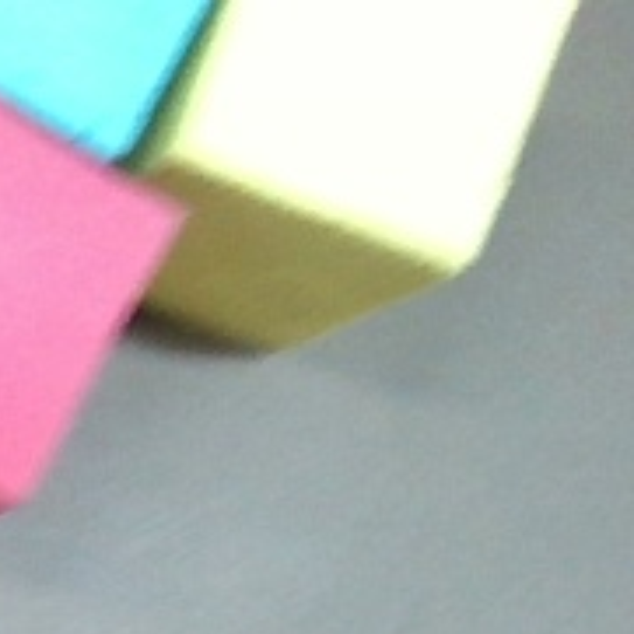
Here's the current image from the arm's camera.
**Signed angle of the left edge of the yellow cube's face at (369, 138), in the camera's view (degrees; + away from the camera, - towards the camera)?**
-33

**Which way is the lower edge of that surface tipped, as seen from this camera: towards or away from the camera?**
towards the camera

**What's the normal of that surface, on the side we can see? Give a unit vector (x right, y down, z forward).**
[0.51, -0.18, -0.84]

